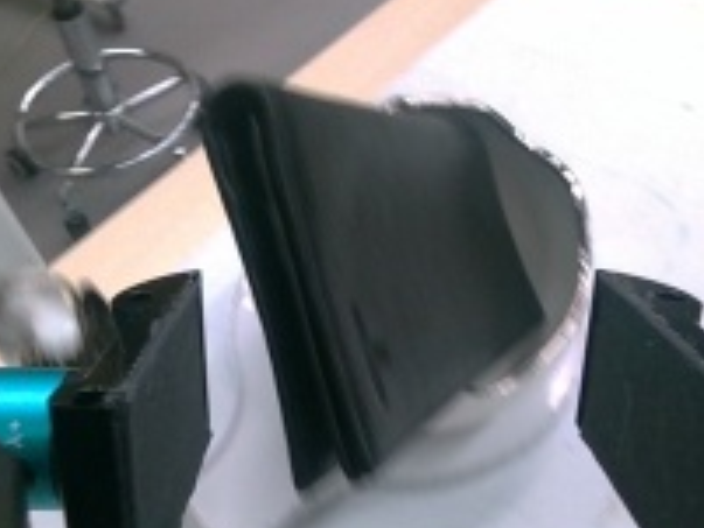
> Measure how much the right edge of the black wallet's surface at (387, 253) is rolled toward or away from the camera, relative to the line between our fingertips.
60° away
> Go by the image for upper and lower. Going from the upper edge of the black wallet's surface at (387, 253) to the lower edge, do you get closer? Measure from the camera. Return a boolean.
true
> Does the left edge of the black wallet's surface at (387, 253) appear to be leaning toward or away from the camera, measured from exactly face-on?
toward
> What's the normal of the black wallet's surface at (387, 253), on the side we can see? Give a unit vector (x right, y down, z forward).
[0.88, -0.25, -0.41]
